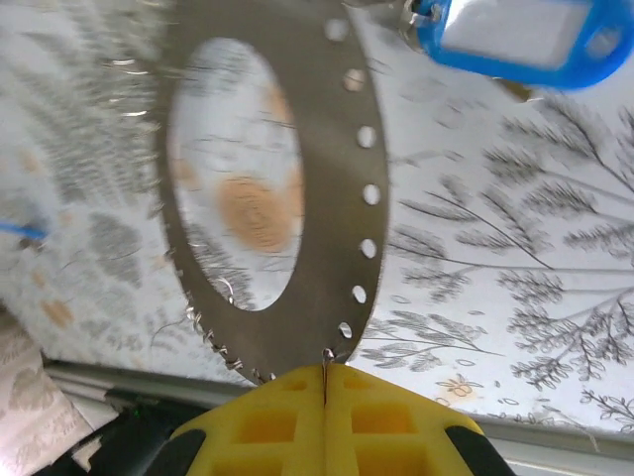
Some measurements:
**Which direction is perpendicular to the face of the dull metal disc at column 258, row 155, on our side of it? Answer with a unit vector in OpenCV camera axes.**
[-0.51, 0.48, -0.71]

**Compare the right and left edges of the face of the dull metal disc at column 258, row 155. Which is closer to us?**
right

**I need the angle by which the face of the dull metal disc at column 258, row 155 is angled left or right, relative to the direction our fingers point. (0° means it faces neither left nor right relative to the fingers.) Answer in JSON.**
{"direction": "left", "degrees": 31}

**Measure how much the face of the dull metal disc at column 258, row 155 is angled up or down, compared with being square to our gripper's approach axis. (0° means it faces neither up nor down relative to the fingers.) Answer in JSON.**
{"direction": "down", "degrees": 8}

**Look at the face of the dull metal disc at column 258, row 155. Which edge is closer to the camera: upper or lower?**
upper

